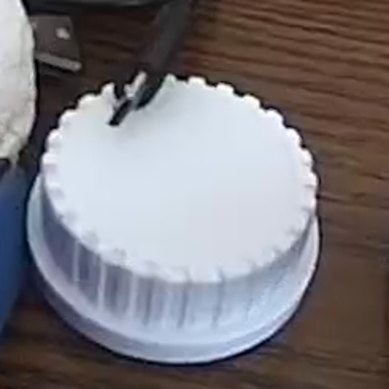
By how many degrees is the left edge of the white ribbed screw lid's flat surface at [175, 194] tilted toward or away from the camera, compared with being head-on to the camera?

2 deg toward

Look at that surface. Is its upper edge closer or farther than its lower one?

farther

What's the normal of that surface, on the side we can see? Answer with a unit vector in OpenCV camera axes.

(0.04, -0.59, -0.81)

